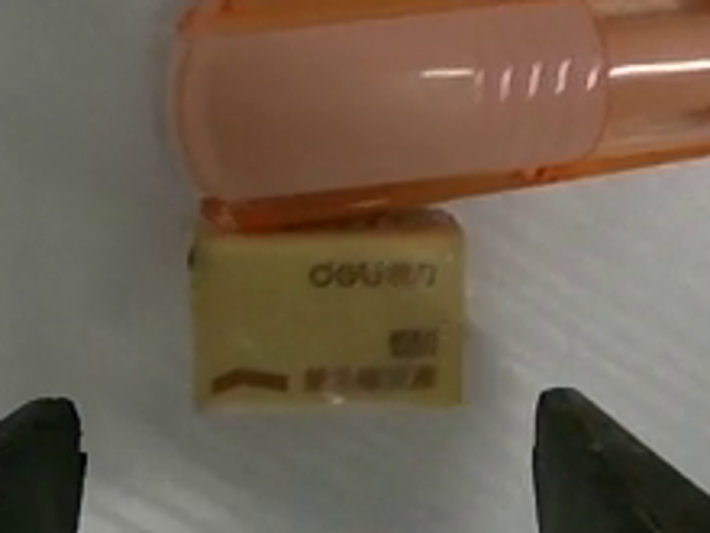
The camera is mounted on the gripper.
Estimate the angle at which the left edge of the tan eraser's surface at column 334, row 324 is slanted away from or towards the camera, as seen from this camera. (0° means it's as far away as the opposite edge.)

3° towards

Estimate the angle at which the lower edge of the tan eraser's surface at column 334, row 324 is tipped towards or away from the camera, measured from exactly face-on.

16° away

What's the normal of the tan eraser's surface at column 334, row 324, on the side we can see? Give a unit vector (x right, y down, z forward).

[0.06, 0.23, -0.97]

